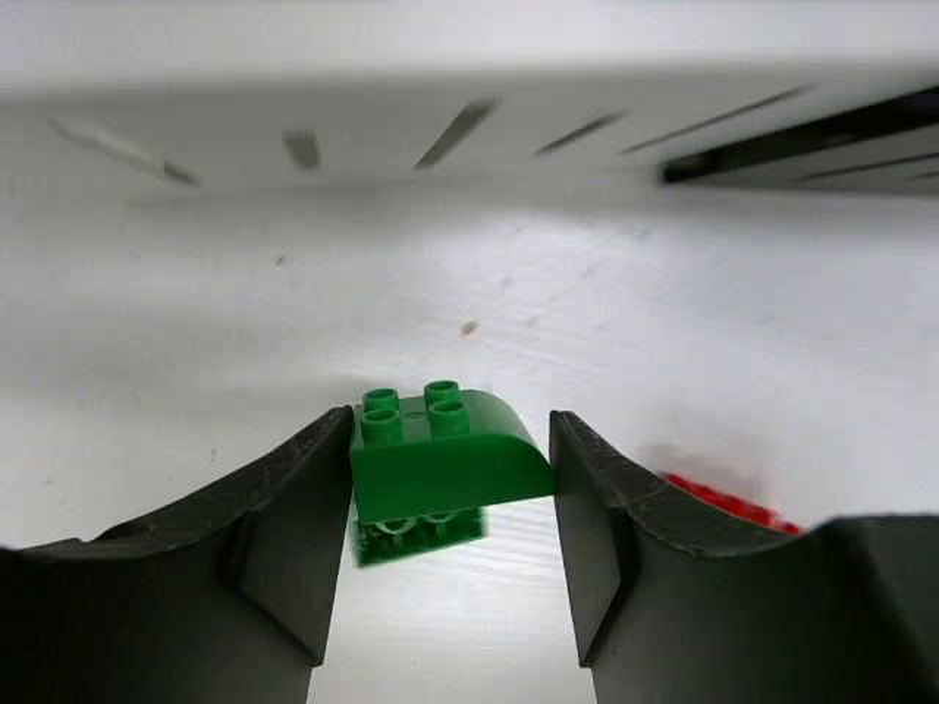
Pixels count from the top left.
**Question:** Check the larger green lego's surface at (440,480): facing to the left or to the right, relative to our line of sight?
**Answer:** Right

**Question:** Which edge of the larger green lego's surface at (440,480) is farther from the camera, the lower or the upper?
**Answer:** Lower

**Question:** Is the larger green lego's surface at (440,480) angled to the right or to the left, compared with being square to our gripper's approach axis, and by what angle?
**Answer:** Right by 15°

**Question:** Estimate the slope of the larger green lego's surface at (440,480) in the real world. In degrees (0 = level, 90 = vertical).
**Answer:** 1°

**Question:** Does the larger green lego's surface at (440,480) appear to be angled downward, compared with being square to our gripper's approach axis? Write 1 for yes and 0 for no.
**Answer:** 0

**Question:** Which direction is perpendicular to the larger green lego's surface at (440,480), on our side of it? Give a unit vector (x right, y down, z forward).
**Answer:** [0.20, 0.17, -0.97]

